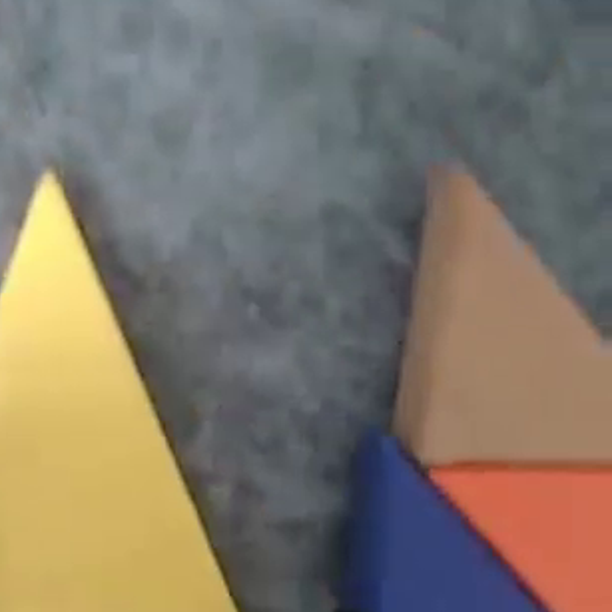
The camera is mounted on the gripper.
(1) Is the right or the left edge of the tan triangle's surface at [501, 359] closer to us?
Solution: left
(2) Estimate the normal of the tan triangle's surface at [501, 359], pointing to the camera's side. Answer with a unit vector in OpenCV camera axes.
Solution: x=0.27, y=0.04, z=-0.96
